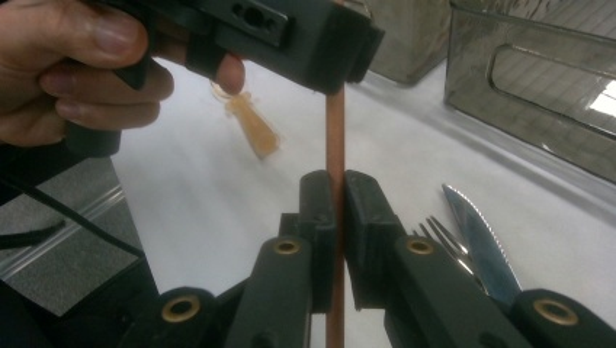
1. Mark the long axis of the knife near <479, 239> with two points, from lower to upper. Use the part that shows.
<514, 305> and <449, 182>
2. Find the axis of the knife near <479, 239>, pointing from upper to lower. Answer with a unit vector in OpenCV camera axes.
(0.13, 0.76, -0.63)
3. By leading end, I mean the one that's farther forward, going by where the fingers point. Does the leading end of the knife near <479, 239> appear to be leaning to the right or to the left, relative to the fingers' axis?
to the left
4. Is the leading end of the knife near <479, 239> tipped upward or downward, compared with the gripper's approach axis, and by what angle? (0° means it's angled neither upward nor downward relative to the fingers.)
upward by 32°
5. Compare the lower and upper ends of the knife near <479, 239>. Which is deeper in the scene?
the upper end
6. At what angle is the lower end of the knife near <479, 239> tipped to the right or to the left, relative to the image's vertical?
to the right by 28°
